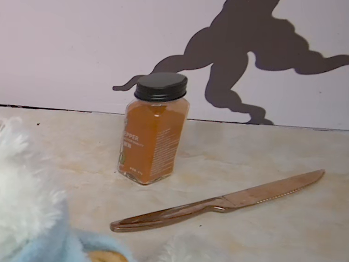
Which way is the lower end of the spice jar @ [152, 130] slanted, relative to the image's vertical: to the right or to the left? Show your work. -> Ends: lower [140, 184]; upper [166, 72]
Result: Left
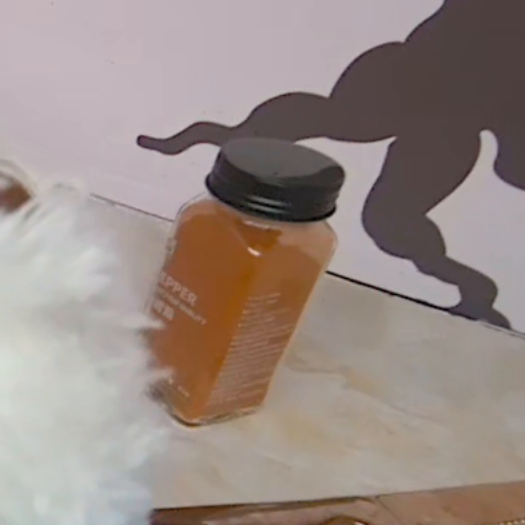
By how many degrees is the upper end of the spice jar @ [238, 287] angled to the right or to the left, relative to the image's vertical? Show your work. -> Ends: upper [278, 140]; lower [200, 427]
Result: 15 degrees right
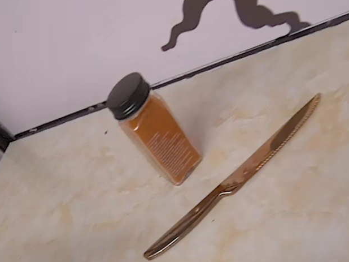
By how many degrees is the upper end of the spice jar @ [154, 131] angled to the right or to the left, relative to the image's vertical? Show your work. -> Ends: upper [117, 82]; lower [189, 176]
Result: 37 degrees left
